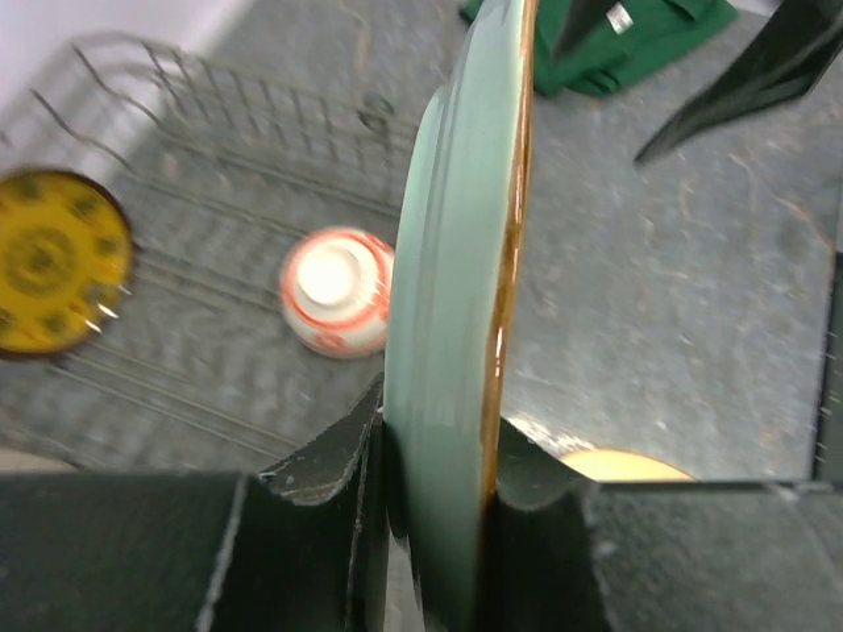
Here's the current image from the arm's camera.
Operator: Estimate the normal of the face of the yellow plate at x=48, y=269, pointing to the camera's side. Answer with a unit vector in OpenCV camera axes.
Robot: (0.92, 0.24, -0.32)
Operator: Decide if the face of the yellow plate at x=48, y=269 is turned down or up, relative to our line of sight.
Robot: down
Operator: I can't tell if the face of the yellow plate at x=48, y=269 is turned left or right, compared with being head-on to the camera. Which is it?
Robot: right
